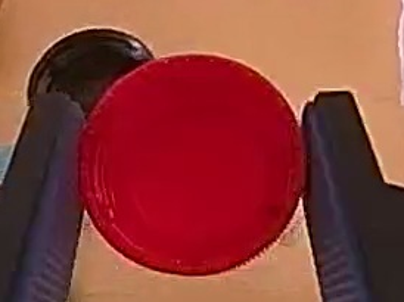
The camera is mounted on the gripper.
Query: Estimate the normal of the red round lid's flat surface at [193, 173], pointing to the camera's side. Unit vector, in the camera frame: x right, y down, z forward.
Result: [-0.08, -0.04, -1.00]
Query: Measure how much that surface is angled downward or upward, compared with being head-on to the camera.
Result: up by 1°
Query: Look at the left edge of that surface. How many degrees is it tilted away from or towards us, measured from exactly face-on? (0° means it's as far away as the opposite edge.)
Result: away by 5°
